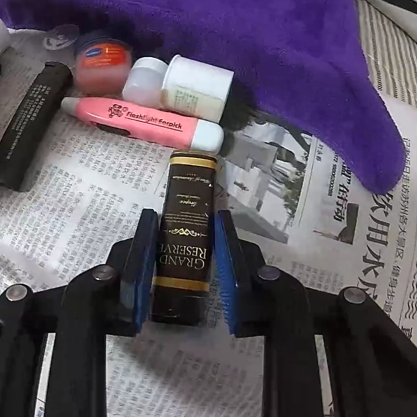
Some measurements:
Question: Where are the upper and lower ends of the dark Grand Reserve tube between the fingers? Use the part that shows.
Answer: (192, 151) and (179, 324)

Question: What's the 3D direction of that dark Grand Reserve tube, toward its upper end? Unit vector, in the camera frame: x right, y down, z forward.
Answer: [0.04, -0.95, 0.30]

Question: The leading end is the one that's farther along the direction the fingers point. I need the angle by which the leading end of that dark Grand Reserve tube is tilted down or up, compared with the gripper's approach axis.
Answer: Up by 46°

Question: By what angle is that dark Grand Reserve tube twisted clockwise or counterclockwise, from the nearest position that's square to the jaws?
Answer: Clockwise by 6°

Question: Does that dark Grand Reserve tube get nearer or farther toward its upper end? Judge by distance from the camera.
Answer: Farther

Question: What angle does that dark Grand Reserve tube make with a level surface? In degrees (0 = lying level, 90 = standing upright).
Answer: 3°

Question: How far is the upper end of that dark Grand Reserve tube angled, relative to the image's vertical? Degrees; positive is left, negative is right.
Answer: -4

